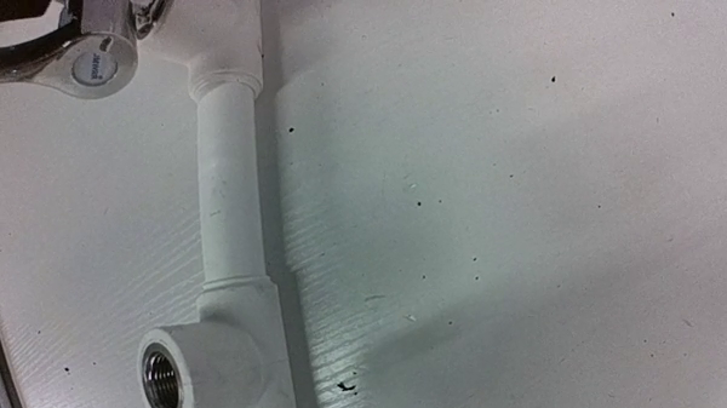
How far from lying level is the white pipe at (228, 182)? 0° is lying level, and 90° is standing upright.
2 deg
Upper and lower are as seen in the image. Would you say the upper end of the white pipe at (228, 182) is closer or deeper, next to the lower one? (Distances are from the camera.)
deeper
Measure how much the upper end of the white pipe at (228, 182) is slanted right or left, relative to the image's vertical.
left by 3 deg
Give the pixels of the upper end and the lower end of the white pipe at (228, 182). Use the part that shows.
(227, 82) and (235, 282)
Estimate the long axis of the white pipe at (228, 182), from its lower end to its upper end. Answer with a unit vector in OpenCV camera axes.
x=-0.12, y=-0.96, z=0.27
